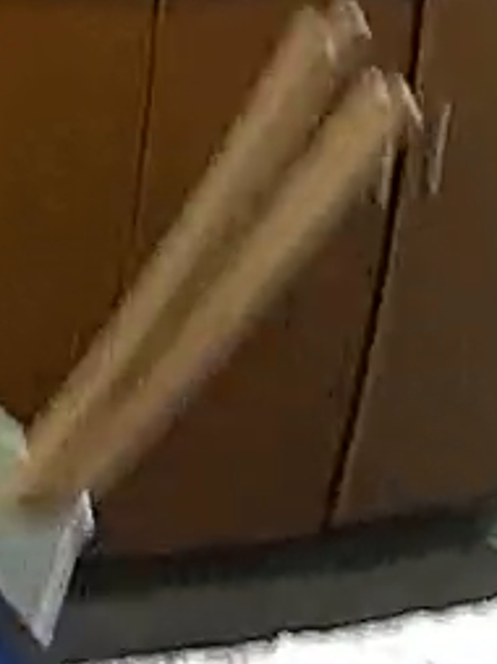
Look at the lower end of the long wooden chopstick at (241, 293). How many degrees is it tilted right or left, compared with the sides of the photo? 39° left
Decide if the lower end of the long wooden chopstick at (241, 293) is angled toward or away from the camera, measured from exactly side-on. away from the camera
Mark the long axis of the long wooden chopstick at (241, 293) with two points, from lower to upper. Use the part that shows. (66, 495) and (402, 81)
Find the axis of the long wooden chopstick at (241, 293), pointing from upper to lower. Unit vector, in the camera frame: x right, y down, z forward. x=-0.64, y=0.71, z=0.27
